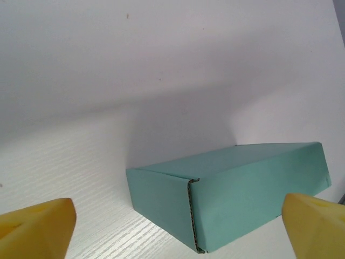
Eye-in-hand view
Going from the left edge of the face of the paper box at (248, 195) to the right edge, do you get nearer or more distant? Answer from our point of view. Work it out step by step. Normal (right, down, forward): x=0.50, y=-0.12, z=-0.86
Result: More distant.
